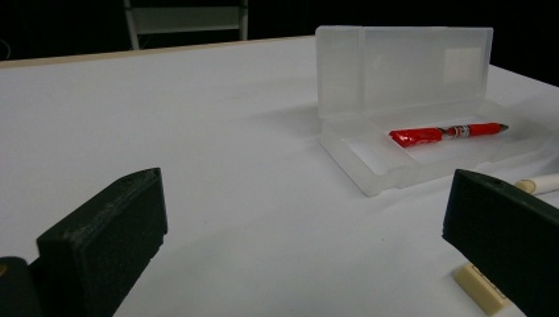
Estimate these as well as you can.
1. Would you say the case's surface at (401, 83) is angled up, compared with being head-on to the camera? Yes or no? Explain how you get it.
Normal (right, down, forward): [0.42, 0.29, -0.86]
Result: No.
